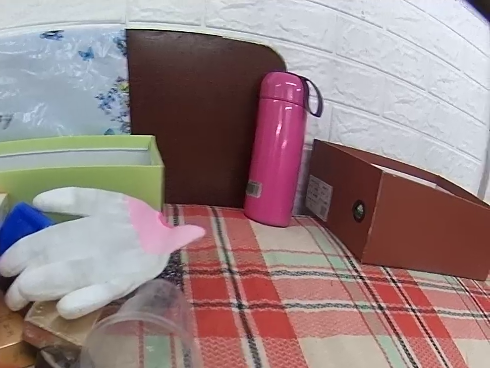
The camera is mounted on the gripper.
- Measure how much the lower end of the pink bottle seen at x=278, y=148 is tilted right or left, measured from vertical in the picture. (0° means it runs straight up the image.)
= left by 8 degrees
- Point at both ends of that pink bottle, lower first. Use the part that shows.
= x=265, y=224 and x=287, y=72
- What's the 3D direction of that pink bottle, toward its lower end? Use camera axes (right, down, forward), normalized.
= x=-0.20, y=0.98, z=0.04
